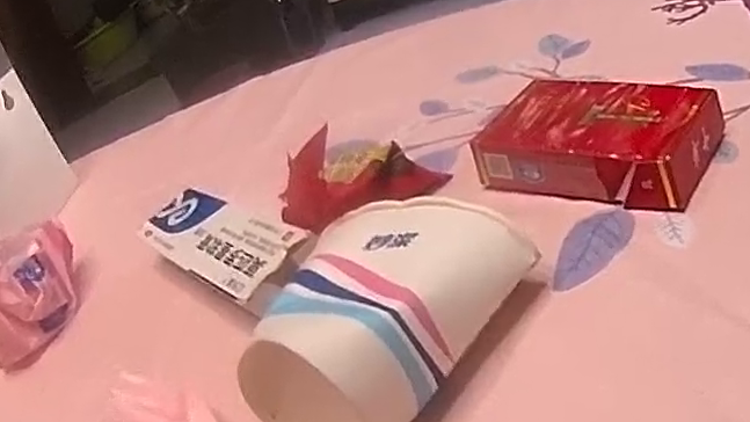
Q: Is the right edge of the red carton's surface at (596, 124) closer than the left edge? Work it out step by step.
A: Normal (right, down, forward): (-0.39, -0.76, -0.52)
Result: yes
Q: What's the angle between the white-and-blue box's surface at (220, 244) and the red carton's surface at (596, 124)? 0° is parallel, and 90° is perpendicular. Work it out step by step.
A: Normal (right, down, forward): (-0.41, -0.76, -0.51)
Other normal: (-0.39, -0.76, -0.52)
Result: 1 degree
